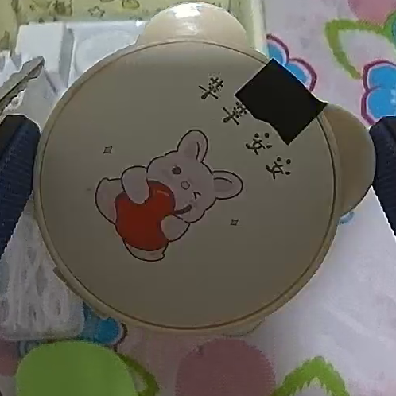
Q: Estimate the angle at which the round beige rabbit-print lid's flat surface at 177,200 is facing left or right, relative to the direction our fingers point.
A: left by 3°
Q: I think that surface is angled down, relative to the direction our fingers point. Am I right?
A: no
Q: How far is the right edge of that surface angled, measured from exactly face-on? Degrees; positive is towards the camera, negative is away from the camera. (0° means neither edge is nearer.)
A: 6
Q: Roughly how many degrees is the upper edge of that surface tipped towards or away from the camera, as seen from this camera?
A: towards the camera by 3°
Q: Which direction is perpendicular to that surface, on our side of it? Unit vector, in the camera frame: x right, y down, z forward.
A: (-0.06, 0.04, -1.00)
